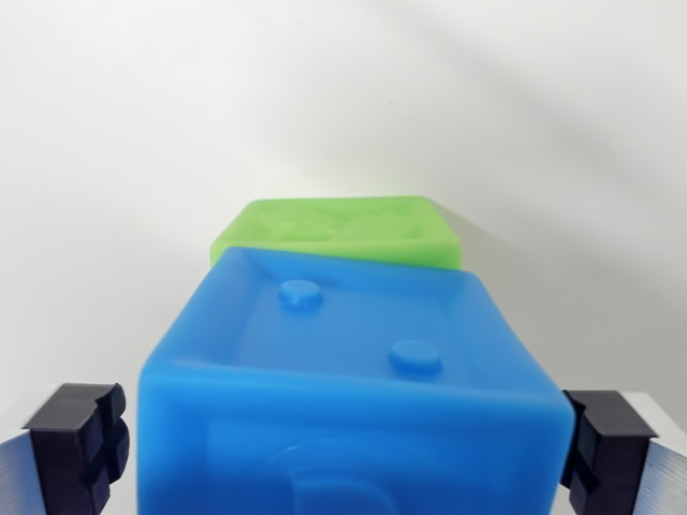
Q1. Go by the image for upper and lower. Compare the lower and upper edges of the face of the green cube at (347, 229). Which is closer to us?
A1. Lower.

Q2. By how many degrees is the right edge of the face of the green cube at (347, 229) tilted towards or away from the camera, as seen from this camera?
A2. 1° towards.

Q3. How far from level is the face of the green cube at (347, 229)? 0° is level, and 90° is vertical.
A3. 87°.

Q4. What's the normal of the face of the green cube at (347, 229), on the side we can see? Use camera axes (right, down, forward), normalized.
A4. (-0.01, -0.95, -0.32)

